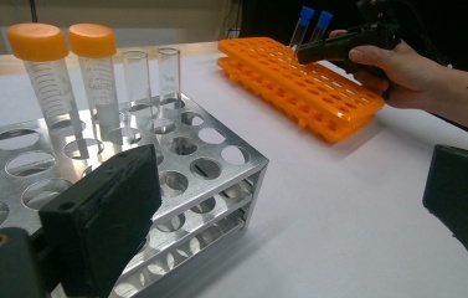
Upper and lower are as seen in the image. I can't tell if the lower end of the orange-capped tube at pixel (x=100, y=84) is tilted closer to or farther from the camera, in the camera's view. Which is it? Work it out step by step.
Ends: lower (x=110, y=138); upper (x=88, y=23)
Axis, upper to lower (right, down, forward): x=-0.14, y=0.74, z=0.65
Result: farther from the camera
